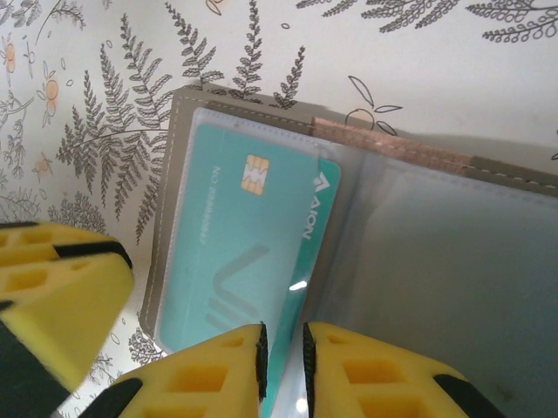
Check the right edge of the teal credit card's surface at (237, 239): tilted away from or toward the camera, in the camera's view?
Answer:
toward
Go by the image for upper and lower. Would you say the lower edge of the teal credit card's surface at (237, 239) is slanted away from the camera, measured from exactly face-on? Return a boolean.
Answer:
true
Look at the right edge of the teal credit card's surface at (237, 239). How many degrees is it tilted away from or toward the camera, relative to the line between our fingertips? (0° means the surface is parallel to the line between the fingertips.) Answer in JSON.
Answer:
{"direction": "toward", "degrees": 32}
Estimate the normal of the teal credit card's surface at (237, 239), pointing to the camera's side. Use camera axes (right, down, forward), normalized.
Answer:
[-0.54, 0.07, -0.84]
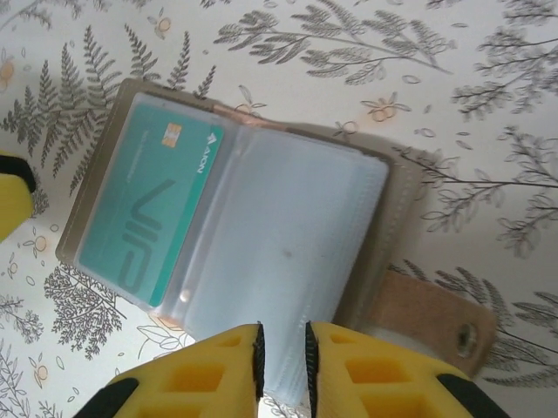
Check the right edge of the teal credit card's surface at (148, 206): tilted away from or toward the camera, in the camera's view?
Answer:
toward
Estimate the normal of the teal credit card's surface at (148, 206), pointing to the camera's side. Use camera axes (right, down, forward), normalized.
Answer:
[-0.34, -0.10, -0.94]
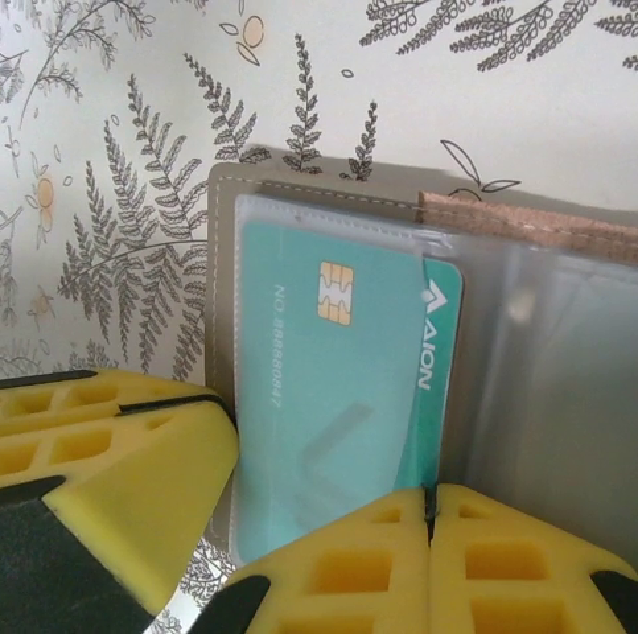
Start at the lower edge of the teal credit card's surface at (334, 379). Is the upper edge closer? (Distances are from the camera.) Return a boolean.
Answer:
true
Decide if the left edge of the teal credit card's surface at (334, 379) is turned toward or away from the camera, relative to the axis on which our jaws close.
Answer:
away
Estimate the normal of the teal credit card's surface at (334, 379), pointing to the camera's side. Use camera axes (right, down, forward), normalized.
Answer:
[-0.69, 0.18, -0.70]
